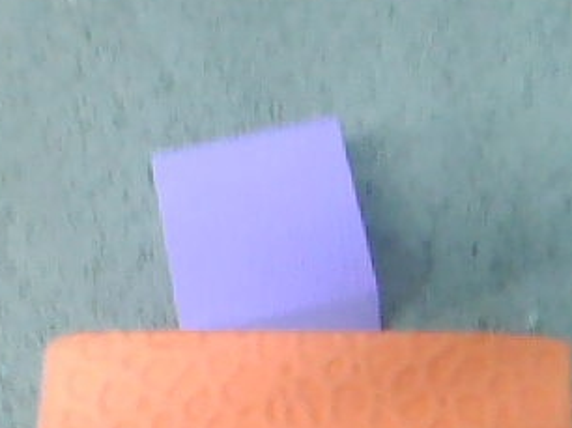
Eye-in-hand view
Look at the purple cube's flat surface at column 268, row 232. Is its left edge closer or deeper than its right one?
Deeper.

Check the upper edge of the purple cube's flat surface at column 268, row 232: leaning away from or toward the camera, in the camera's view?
Away.

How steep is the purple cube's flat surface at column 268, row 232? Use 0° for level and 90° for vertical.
1°.

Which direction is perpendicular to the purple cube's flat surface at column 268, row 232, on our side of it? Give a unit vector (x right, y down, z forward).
x=-0.13, y=-0.39, z=-0.91

